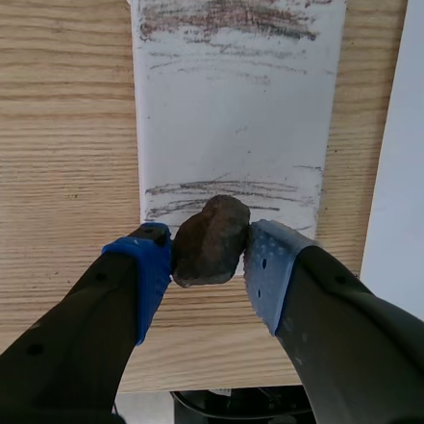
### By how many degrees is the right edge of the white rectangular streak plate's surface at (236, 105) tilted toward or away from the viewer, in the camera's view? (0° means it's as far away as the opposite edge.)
12° away

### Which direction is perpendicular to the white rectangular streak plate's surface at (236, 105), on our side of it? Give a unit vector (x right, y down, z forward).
(0.14, 0.33, -0.93)

